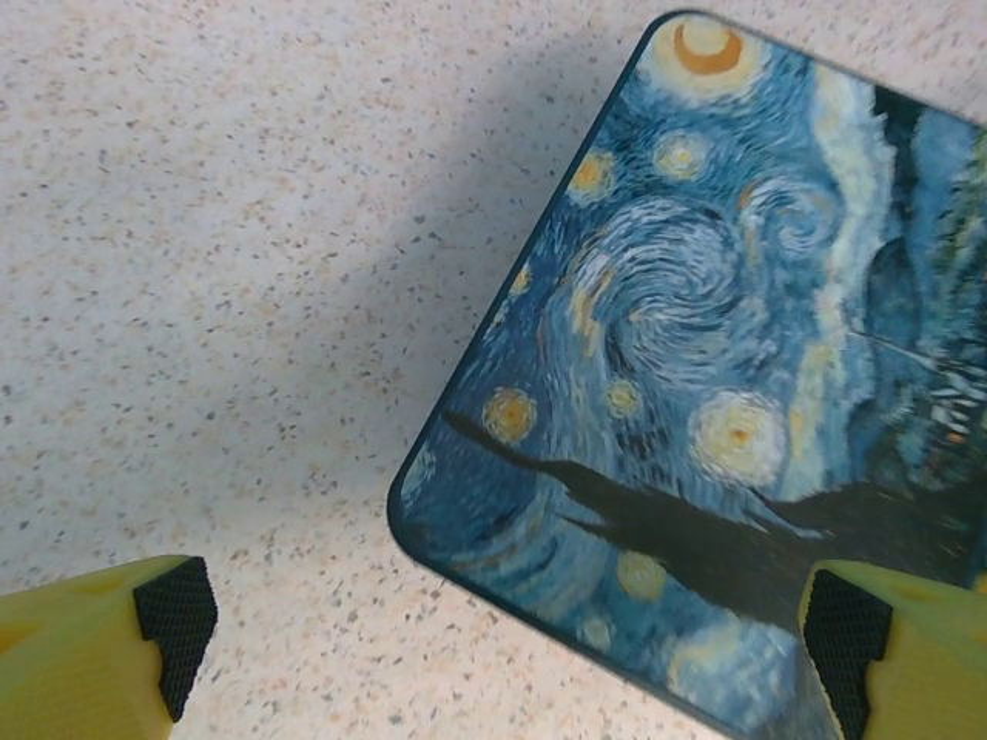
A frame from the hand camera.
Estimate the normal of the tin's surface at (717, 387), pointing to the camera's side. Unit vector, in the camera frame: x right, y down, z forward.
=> x=0.00, y=-0.24, z=-0.97
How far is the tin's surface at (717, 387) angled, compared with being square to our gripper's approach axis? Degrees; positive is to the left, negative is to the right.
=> -1
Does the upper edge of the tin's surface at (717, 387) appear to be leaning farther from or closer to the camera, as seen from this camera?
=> Farther.
